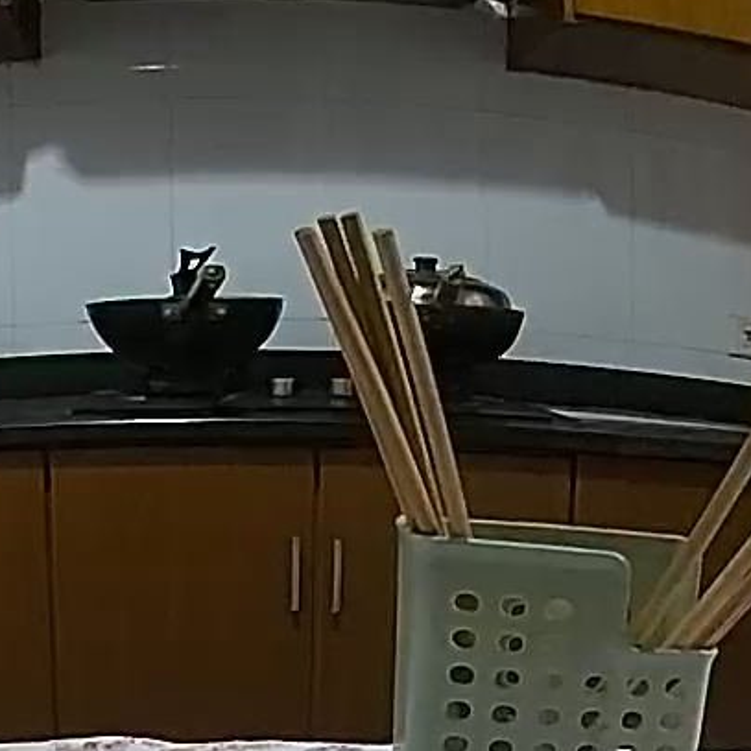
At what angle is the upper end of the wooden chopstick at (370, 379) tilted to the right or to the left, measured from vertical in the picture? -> 21° left
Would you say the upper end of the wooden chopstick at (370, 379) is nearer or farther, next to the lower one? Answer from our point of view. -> Nearer
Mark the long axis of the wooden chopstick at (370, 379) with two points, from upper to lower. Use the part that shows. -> (307, 224) and (428, 538)
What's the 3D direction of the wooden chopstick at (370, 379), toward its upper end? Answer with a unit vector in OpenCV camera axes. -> [-0.32, -0.91, -0.26]
